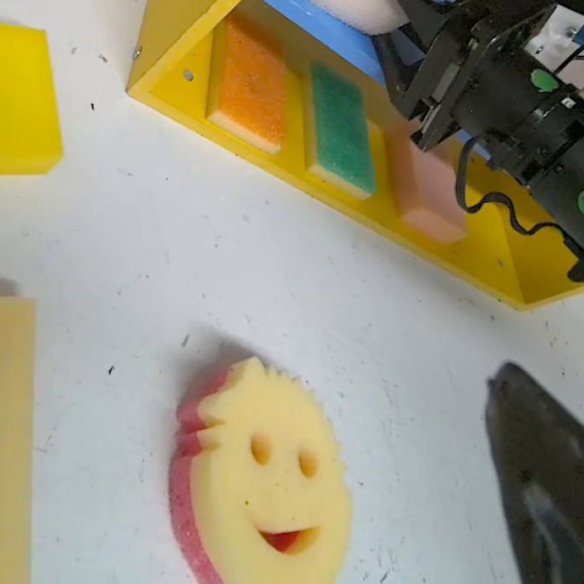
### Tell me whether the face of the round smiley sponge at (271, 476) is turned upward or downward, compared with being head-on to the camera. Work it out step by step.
Normal (right, down, forward): [0.68, -0.29, -0.67]
Result: upward

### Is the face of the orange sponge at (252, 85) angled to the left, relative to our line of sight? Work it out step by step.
Normal (right, down, forward): [0.67, -0.27, -0.69]
Result: no

